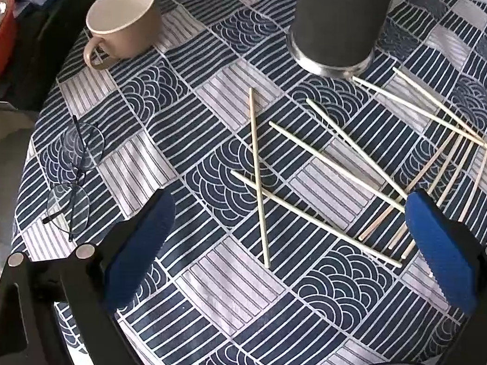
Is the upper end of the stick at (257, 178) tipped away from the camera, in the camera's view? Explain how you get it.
Ends: upper (250, 87); lower (267, 269)
Axis, lower to upper (right, down, forward): [-0.06, -0.95, 0.31]
Result: yes

